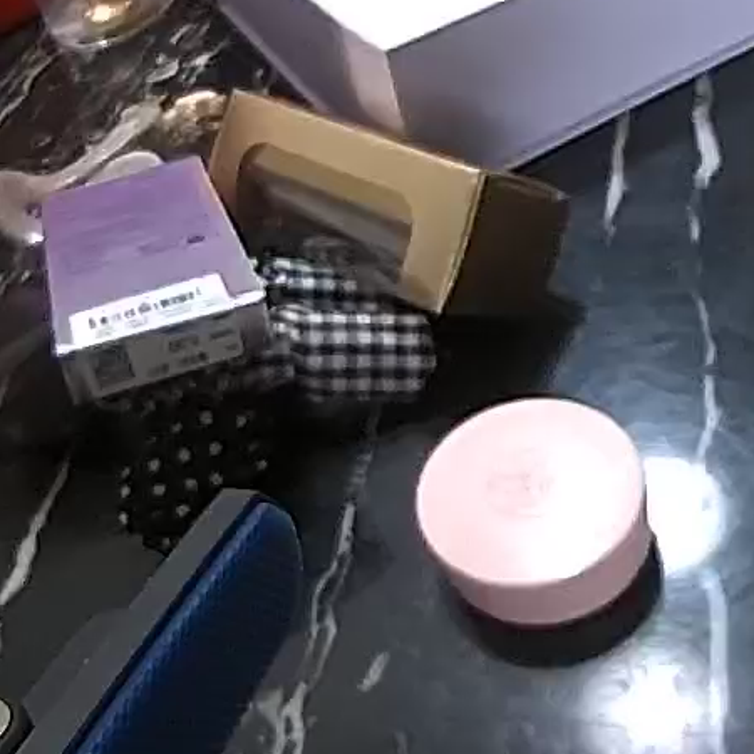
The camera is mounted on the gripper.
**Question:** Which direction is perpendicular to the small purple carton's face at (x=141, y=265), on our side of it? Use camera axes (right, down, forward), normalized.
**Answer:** x=-0.13, y=-0.81, z=-0.58

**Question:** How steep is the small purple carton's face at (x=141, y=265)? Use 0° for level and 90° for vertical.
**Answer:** 14 deg

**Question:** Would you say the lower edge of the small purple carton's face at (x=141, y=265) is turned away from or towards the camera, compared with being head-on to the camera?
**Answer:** towards

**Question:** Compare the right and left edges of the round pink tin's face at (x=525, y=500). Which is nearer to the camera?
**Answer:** right

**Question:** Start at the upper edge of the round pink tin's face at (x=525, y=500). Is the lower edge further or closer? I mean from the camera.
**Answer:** closer

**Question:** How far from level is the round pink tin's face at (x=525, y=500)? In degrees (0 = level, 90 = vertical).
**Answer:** 1 deg

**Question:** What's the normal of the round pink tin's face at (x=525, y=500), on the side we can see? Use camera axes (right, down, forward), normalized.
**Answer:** x=-0.29, y=-0.65, z=-0.70

